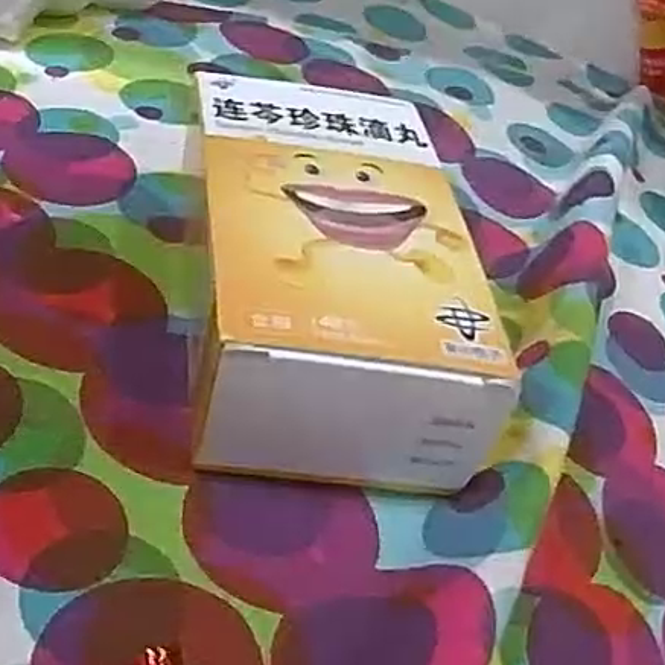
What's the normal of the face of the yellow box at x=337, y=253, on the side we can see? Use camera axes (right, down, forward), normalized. [0.26, -0.71, -0.65]
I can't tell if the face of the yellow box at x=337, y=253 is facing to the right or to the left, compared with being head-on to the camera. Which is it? to the right
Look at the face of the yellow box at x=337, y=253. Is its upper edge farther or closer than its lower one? farther
